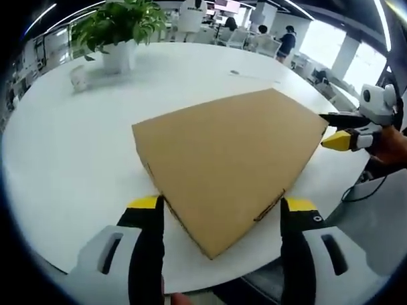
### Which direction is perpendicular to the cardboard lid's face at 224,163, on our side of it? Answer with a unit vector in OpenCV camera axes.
(0.06, -0.65, -0.76)

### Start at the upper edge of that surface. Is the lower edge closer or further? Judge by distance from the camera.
closer

